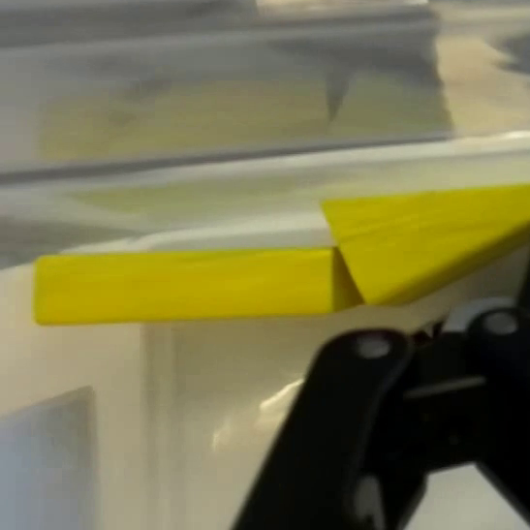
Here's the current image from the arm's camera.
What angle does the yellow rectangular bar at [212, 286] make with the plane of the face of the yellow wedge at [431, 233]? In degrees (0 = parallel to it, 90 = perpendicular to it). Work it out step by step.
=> Ends: right [359, 283]; left [33, 289]
Axis, left to right (right, down, forward): [0.92, 0.01, -0.39]
Other normal: [-0.29, 0.13, -0.95]
Result: 6 deg.
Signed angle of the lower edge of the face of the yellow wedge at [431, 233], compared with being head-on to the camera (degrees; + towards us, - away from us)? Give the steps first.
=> Normal (right, down, forward): [-0.29, 0.13, -0.95]
Result: -6
